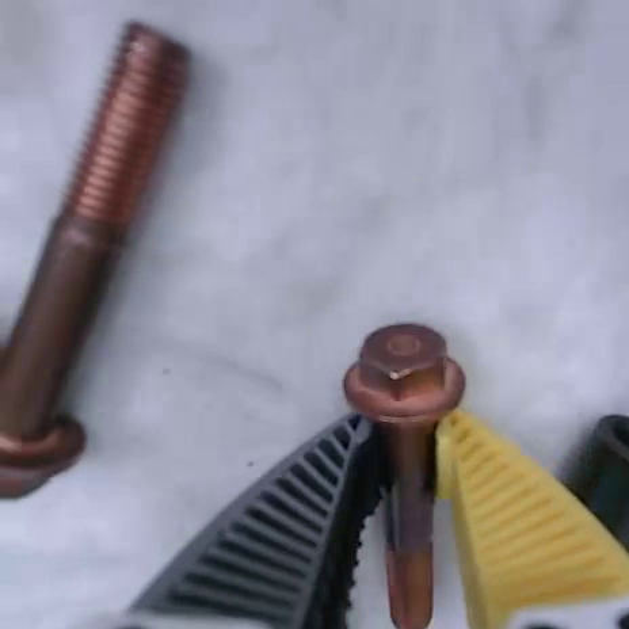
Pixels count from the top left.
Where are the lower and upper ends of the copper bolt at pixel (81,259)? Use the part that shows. (1,496) and (159,33)
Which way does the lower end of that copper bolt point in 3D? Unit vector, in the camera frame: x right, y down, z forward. [-0.40, 0.86, 0.33]
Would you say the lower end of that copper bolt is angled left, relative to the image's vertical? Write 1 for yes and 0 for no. 1
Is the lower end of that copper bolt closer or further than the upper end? Further
